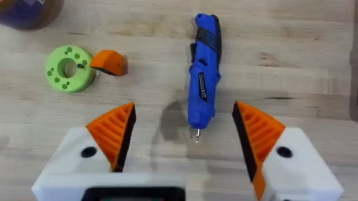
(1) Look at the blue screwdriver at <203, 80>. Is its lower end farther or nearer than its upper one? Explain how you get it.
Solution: Ends: lower <195, 141>; upper <211, 14>
Axis, upper to lower (right, down, forward): [-0.13, 0.99, -0.08]
Result: Nearer
